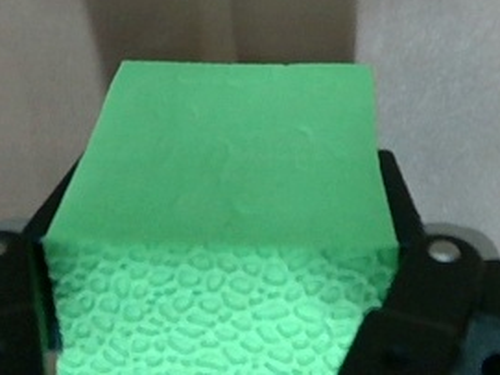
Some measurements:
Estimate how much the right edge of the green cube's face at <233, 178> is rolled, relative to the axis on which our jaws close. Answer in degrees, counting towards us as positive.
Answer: -1
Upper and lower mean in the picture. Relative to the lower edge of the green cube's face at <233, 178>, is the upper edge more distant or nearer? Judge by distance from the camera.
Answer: More distant
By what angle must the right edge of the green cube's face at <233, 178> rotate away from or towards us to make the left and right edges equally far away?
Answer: Turn it away from us by 3°
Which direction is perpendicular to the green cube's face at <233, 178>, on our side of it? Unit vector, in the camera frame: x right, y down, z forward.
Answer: (-0.02, -0.72, -0.70)
